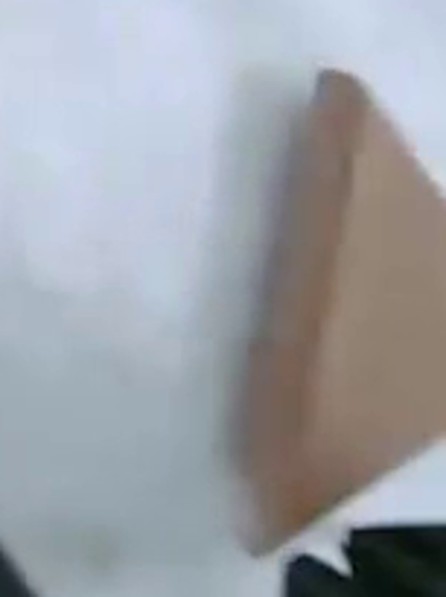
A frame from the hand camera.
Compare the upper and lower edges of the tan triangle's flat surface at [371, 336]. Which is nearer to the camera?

upper

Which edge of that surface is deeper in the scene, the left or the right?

right

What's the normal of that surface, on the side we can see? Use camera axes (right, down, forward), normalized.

x=0.36, y=0.42, z=-0.83

